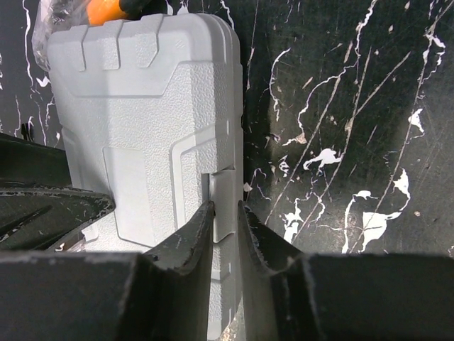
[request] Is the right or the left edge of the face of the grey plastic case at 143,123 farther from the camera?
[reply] left
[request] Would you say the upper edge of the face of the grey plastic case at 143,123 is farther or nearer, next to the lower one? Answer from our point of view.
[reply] nearer
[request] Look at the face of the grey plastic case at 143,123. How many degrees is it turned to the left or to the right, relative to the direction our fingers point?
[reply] left by 27°
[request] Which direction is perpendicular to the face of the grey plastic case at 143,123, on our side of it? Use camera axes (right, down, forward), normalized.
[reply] x=-0.41, y=0.29, z=-0.87
